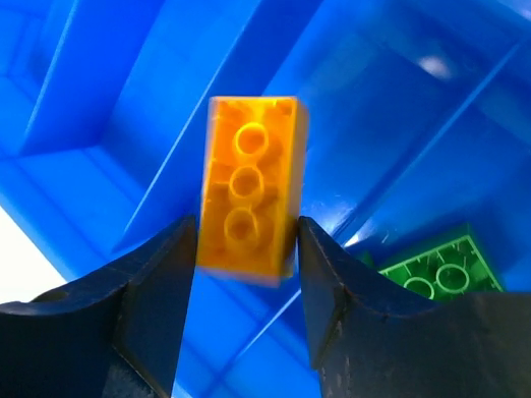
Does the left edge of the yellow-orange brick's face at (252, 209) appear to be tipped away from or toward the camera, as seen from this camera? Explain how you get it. Normal (right, down, forward): (-0.24, -0.05, -0.97)
Result: away from the camera
